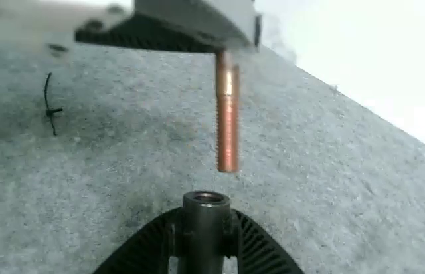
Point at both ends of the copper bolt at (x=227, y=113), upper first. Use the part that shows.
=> (x=227, y=51) and (x=228, y=172)
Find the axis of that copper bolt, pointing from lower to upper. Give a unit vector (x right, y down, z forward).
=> x=0.00, y=-0.98, z=0.19
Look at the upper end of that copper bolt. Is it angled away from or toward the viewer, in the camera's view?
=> away from the viewer
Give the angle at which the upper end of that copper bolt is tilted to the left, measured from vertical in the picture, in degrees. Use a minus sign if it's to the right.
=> 0
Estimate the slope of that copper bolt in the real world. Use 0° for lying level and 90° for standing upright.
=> 38 degrees
